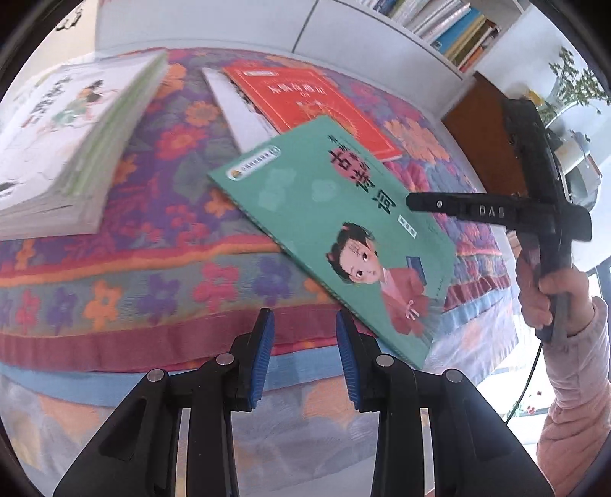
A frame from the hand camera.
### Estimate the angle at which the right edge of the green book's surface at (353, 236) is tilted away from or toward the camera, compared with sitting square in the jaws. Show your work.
Normal (right, down, forward): (0.37, -0.37, -0.86)
Line between the fingertips: (1.00, 0.01, 0.02)
Result: 20 degrees away from the camera.

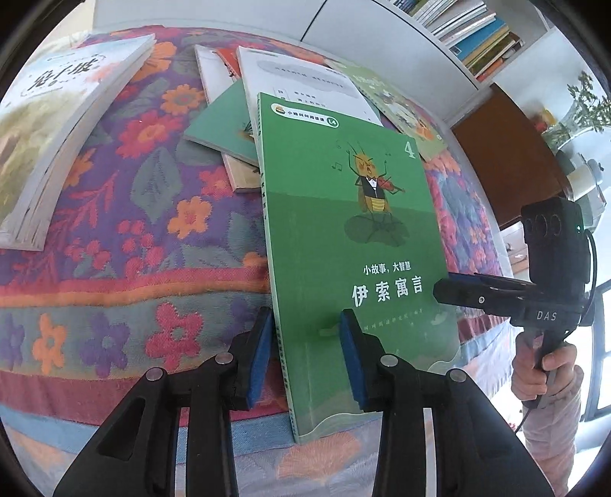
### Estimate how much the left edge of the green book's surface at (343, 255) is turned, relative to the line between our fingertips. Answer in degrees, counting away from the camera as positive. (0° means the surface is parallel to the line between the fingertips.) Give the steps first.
Normal (right, down, forward): (0.42, -0.25, -0.87)
Line between the fingertips: (1.00, 0.01, 0.02)
Result: -23

